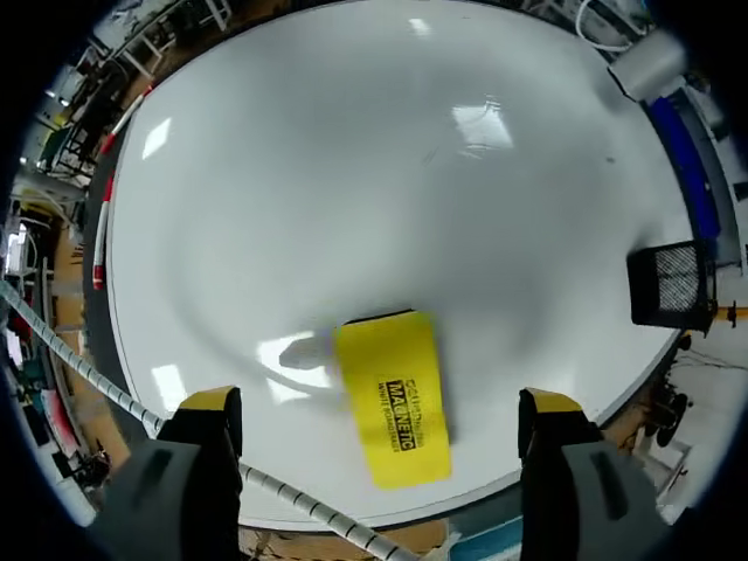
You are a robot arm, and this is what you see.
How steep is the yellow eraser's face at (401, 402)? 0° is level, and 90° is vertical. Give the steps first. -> Normal (right, down, forward): [-0.06, -0.07, -1.00]
Up: [-0.02, -0.05, -1.00]
Result: 2 degrees
